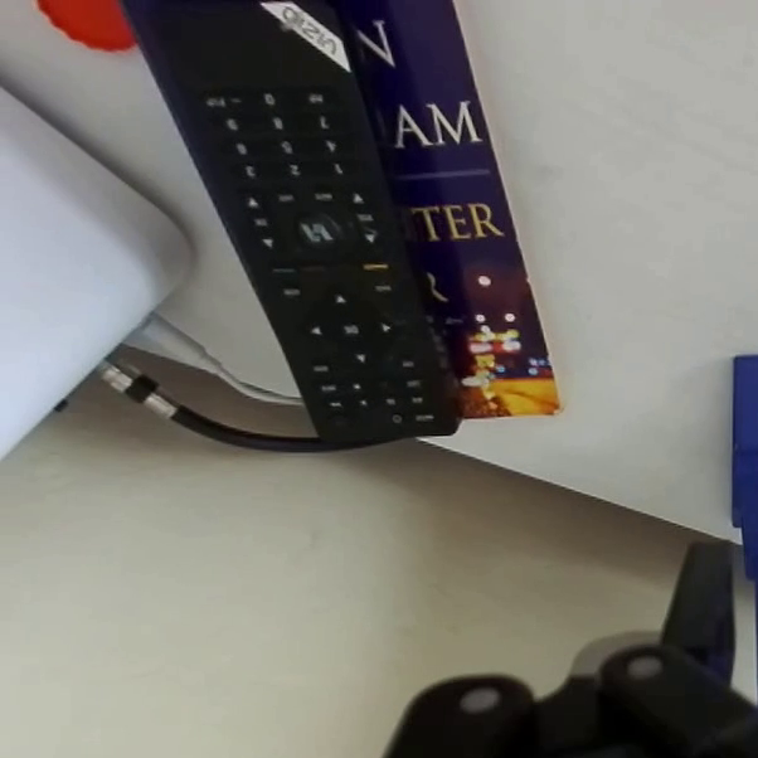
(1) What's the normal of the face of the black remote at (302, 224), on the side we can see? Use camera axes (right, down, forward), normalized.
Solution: x=-0.27, y=0.53, z=-0.81
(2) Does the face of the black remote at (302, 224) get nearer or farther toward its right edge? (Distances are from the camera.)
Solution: Nearer
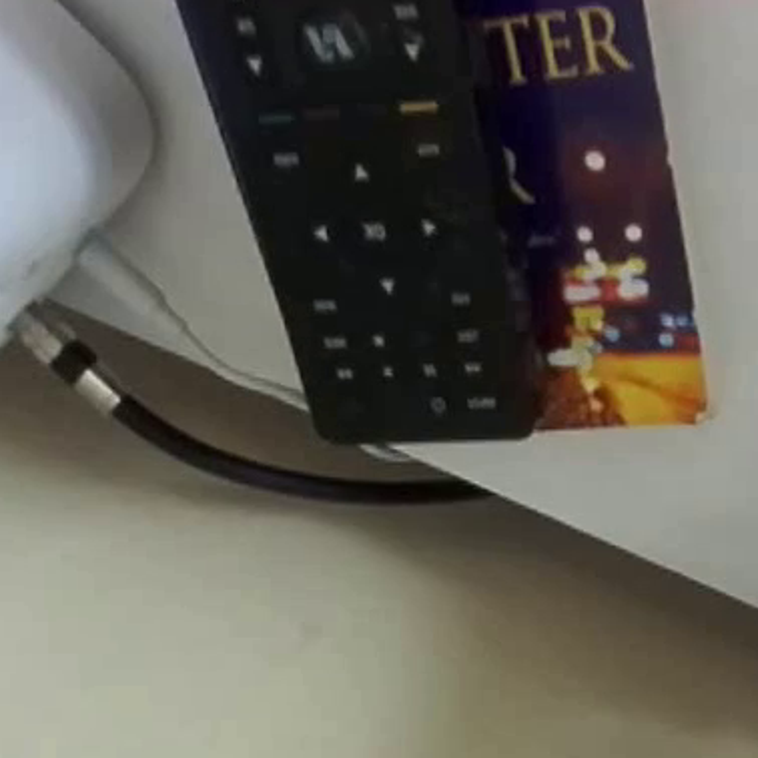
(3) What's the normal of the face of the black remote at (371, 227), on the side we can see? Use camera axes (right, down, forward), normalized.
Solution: x=-0.31, y=0.41, z=-0.85
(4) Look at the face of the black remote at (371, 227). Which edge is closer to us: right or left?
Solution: Right
